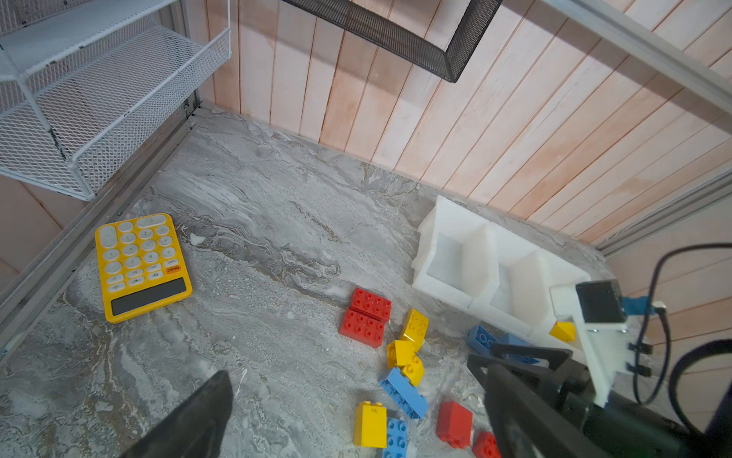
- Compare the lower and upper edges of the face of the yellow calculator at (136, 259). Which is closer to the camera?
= The lower edge
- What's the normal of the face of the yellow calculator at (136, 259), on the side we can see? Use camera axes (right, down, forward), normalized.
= x=0.32, y=-0.61, z=-0.72
